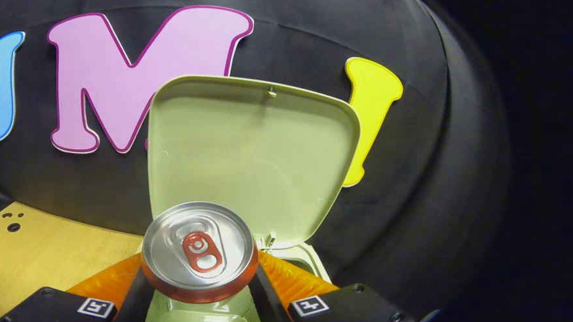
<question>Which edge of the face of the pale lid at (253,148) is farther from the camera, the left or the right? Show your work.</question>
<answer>Normal (right, down, forward): x=0.30, y=0.38, z=-0.87
Result: Right.</answer>
